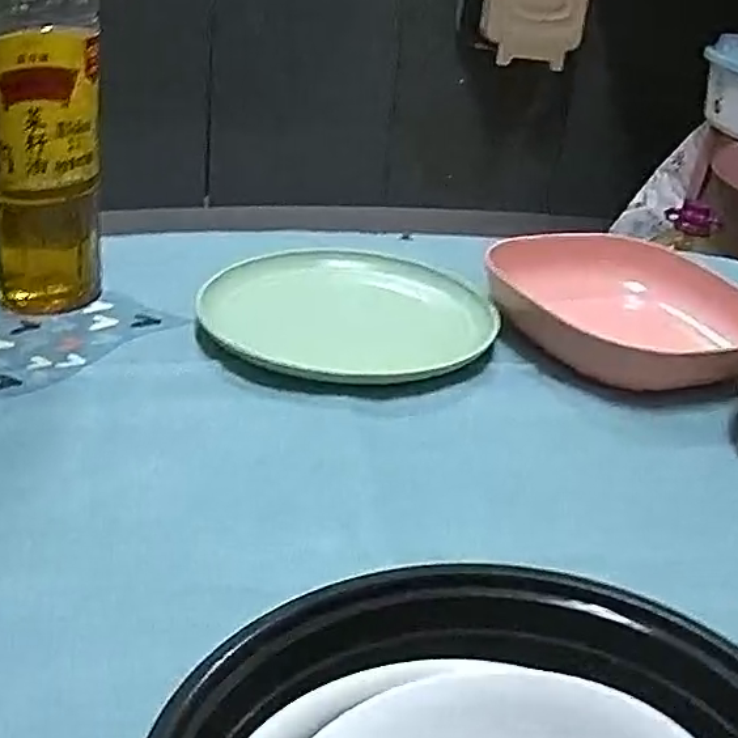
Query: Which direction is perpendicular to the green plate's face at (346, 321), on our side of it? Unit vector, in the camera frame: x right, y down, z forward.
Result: (0.09, -0.86, -0.50)
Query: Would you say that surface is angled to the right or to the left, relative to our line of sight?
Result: To the right.
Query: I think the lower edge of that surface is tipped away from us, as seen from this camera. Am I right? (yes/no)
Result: No.
